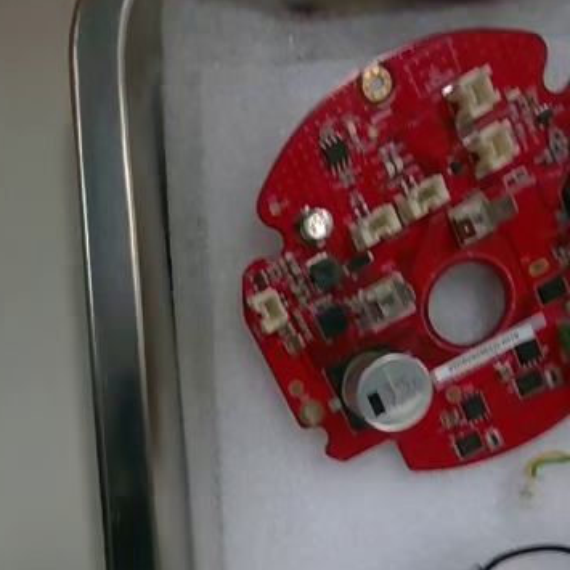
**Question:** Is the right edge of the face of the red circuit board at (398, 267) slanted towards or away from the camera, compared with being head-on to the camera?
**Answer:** Away from the camera.

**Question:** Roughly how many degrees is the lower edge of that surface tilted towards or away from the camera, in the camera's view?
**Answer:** 1 deg towards the camera.

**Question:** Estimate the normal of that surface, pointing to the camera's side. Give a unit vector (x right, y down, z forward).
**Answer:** (0.17, -0.01, -0.99)

